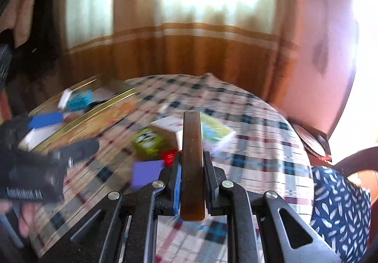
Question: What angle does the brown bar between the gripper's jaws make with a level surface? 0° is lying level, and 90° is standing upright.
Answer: 15 degrees

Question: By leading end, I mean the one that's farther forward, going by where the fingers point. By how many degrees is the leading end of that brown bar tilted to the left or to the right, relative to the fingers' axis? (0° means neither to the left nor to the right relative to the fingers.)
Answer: 0 degrees

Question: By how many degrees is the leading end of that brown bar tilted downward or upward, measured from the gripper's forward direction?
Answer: Upward by 35 degrees

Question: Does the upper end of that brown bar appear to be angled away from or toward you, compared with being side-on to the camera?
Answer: Away from me

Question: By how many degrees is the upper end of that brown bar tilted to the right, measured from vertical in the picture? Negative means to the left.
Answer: 0

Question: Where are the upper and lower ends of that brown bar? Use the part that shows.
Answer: column 192, row 111 and column 192, row 220

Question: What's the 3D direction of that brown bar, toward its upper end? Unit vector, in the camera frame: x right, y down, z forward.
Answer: x=0.02, y=-0.81, z=0.58

